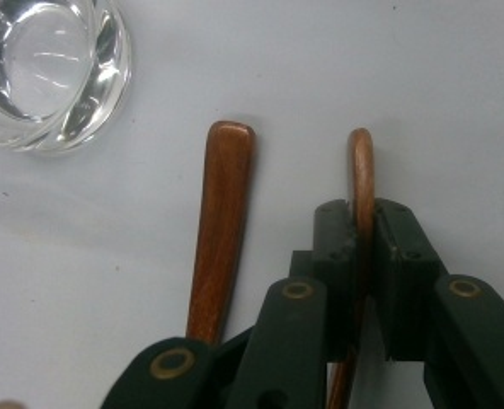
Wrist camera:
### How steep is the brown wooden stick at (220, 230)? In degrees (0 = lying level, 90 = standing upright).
0 degrees

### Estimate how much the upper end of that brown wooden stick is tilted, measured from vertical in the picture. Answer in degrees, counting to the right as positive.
8

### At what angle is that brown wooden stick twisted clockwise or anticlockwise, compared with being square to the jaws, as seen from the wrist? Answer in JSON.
{"direction": "clockwise", "degrees": 9}

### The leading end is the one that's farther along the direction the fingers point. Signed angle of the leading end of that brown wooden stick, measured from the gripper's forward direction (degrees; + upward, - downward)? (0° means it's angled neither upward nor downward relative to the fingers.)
73

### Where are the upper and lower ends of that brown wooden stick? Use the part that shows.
(235, 123) and (204, 343)

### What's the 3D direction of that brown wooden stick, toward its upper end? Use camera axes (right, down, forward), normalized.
x=0.14, y=-0.99, z=-0.04

